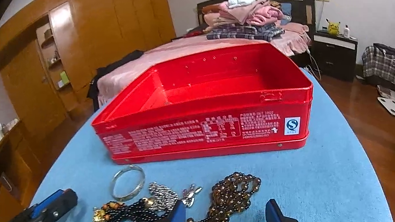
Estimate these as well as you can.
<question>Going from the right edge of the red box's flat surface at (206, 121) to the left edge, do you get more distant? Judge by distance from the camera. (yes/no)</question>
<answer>yes</answer>
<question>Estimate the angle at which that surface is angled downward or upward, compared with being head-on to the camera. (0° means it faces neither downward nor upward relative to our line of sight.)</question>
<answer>down by 34°</answer>
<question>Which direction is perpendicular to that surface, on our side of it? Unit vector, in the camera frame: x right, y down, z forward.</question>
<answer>x=-0.16, y=0.51, z=-0.85</answer>
